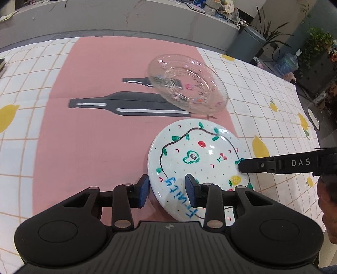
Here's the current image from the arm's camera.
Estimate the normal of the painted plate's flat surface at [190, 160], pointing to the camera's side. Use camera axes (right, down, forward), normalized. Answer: x=0.30, y=-0.47, z=-0.83
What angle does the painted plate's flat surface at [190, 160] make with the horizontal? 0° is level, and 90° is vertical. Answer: 0°.
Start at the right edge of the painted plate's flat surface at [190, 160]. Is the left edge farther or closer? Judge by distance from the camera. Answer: Closer.
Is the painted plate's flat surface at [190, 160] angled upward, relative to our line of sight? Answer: Yes.
